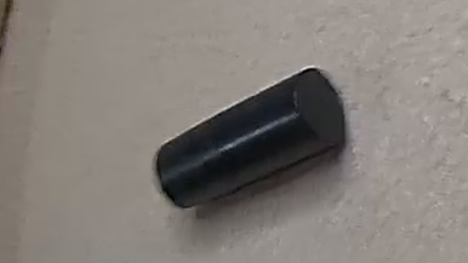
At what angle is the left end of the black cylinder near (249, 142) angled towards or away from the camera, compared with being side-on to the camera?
39° away from the camera
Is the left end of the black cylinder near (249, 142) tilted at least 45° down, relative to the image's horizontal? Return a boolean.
False
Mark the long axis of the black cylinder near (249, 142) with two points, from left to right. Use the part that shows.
(161, 186) and (340, 100)
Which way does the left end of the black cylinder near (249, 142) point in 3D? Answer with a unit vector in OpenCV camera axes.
[-0.70, 0.32, 0.63]
